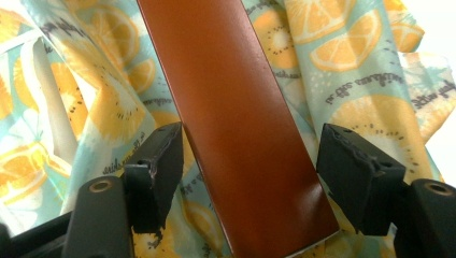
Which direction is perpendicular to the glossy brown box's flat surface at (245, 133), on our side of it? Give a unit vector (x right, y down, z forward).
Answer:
[0.03, -0.16, -0.99]
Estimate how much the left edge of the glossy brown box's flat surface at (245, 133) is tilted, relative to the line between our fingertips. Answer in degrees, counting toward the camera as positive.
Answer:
1
